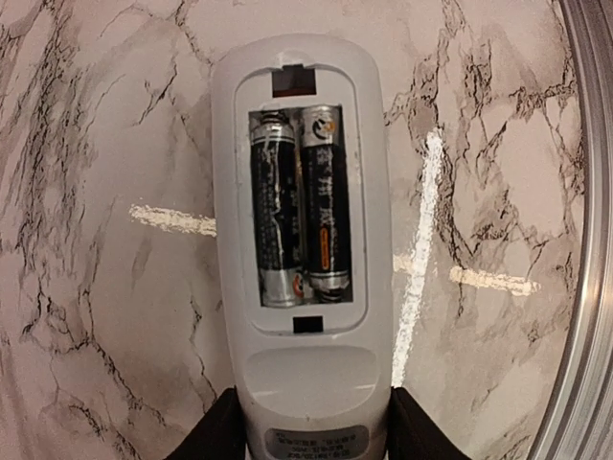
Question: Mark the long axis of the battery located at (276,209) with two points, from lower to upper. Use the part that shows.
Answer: (283,307) and (271,111)

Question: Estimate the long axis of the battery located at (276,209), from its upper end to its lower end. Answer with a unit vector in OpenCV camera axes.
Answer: (0.06, 1.00, 0.04)

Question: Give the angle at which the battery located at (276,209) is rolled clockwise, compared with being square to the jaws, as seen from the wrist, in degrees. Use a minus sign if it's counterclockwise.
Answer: -2

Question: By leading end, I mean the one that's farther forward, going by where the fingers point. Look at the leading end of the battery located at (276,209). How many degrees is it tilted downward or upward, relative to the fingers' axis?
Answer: upward by 70 degrees

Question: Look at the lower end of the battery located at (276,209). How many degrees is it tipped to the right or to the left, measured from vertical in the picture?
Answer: to the right by 4 degrees

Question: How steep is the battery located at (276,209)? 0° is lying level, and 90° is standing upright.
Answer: 6 degrees

